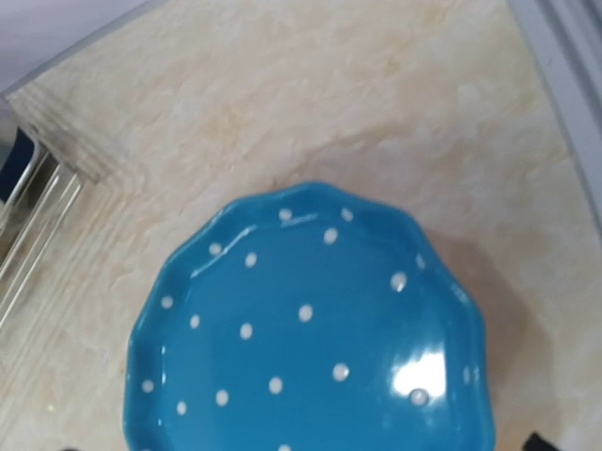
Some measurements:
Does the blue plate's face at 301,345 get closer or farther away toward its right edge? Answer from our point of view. Closer.
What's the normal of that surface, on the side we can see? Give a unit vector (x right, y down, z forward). [-0.51, -0.29, -0.81]
